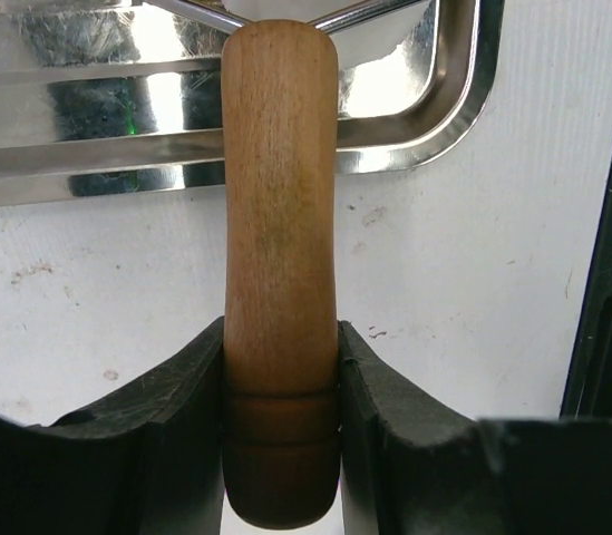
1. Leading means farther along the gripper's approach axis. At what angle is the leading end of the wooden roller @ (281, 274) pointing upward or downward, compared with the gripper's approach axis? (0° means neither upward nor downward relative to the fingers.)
up by 39 degrees
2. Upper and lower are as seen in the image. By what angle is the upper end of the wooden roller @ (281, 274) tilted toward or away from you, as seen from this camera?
away by 1 degree
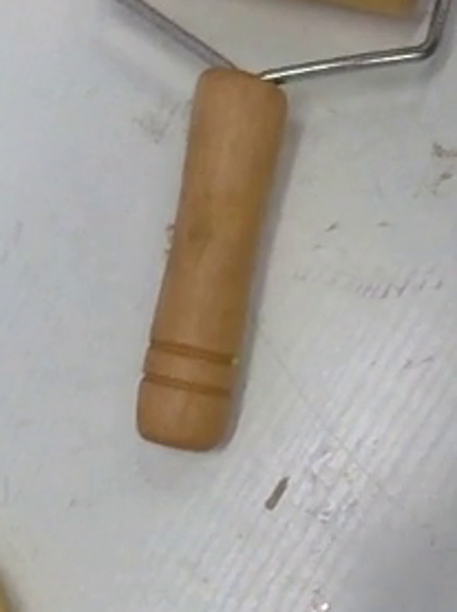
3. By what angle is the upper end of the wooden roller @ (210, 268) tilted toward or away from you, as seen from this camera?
away by 7 degrees
